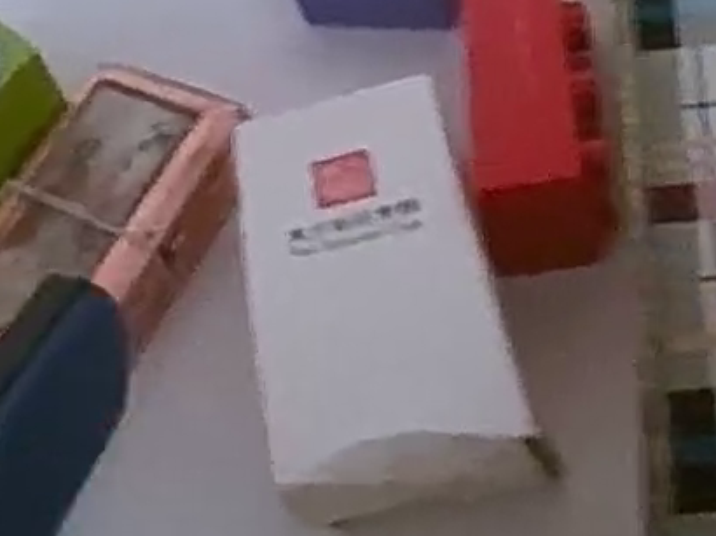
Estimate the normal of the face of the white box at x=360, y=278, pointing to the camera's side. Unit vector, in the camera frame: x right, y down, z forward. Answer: x=-0.24, y=-0.51, z=-0.83
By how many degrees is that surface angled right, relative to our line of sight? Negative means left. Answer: -16
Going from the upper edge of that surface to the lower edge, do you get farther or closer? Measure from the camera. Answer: Closer.
